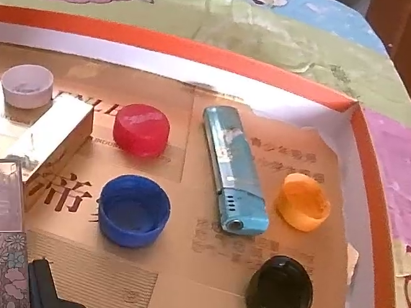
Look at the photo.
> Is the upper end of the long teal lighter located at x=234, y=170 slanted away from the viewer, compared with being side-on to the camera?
Yes.
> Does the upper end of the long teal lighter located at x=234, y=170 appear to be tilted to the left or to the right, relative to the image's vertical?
Left.
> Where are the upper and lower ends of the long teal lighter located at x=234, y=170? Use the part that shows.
x=217, y=103 and x=246, y=237
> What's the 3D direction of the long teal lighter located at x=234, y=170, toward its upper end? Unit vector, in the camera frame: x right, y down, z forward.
(-0.13, -0.70, 0.71)
